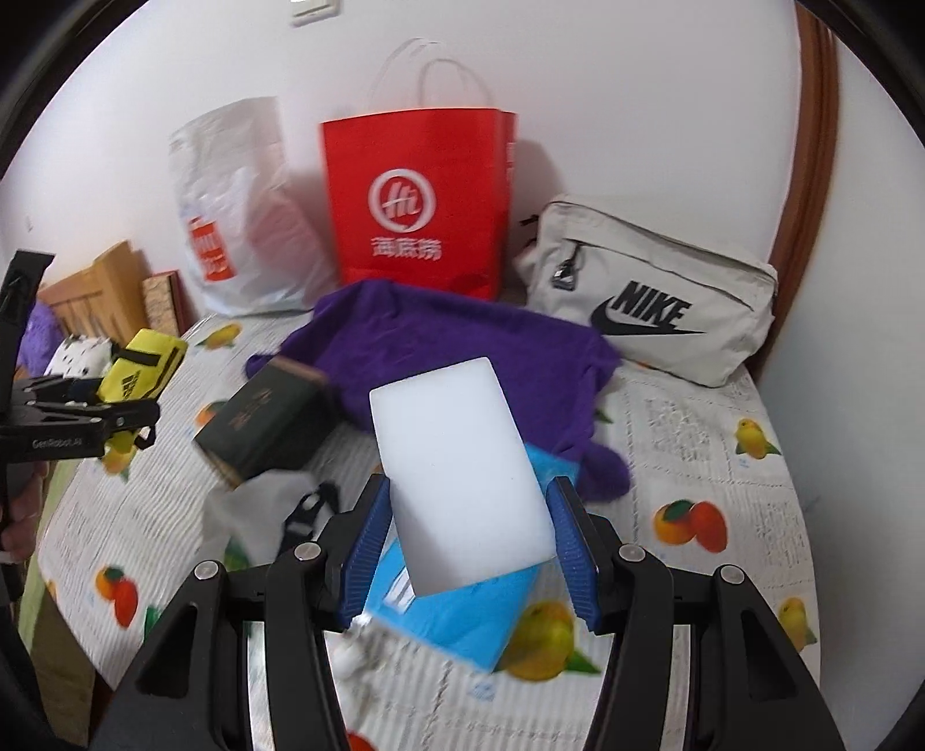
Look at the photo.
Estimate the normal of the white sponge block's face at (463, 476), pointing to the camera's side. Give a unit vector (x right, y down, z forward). (-0.10, -0.54, -0.83)
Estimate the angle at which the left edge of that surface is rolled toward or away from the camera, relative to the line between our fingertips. 5 deg away
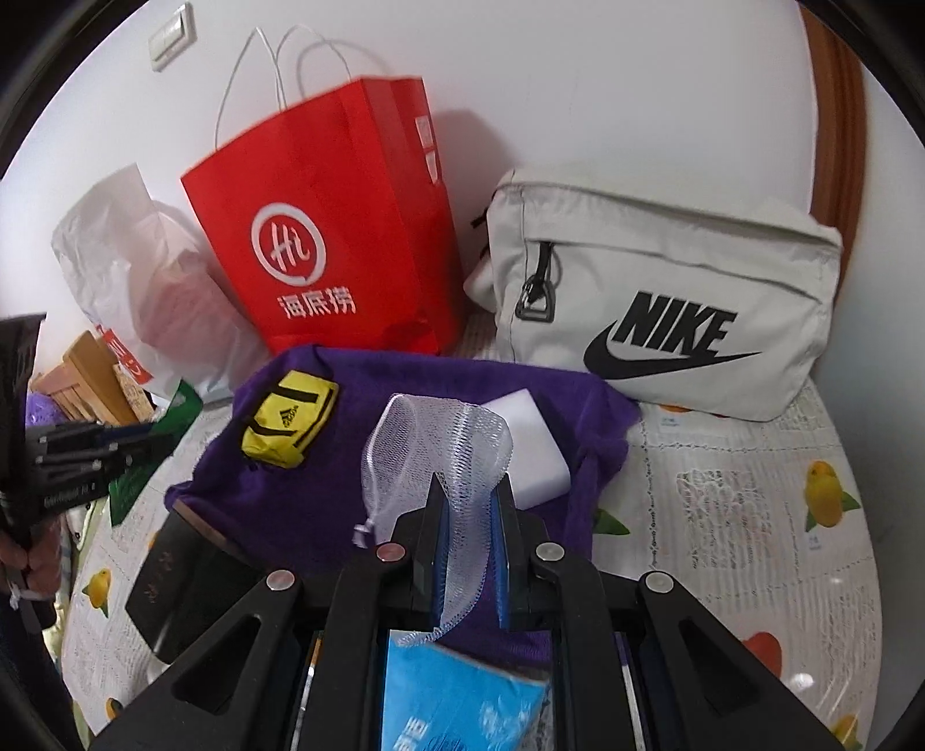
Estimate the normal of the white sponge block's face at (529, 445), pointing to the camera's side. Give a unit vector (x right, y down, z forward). (-0.22, -0.72, -0.66)
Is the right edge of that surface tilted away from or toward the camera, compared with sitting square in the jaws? toward
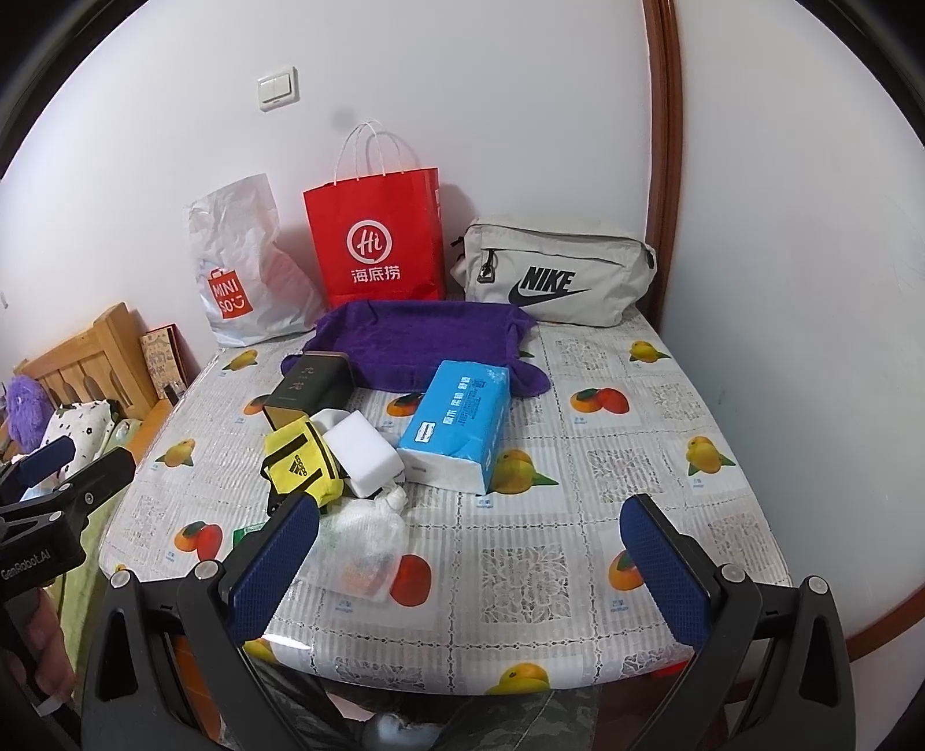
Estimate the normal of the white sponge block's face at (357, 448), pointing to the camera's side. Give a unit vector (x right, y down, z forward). (-0.19, -0.65, -0.73)
